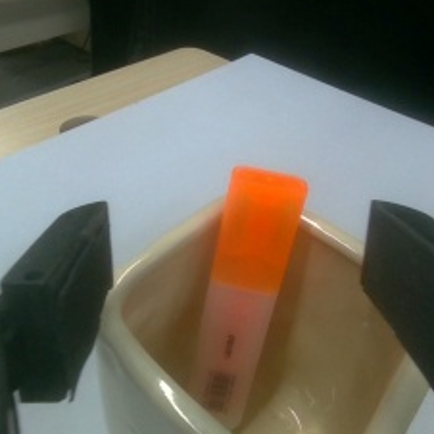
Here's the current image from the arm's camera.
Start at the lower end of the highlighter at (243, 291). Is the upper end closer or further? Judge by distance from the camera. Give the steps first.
Ends: upper (273, 172); lower (210, 421)
Axis, lower to upper (right, down, forward): [0.17, -0.88, -0.44]
Result: closer
